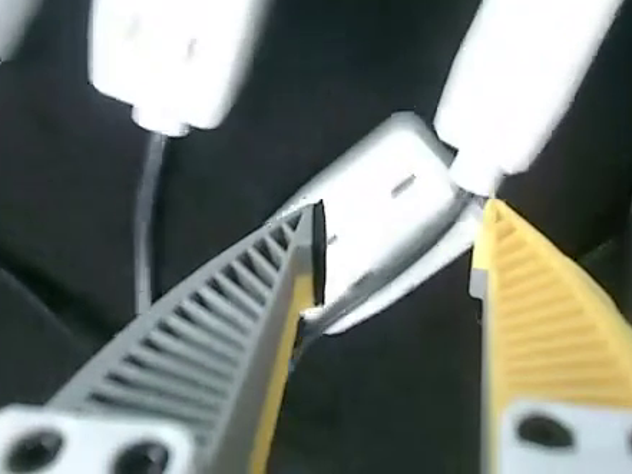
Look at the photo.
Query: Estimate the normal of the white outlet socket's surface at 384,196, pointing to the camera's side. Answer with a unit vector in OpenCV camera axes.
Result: (-0.14, 0.47, -0.87)
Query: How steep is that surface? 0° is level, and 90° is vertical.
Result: 1°
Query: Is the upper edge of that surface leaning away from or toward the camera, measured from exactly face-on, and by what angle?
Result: toward the camera by 25°
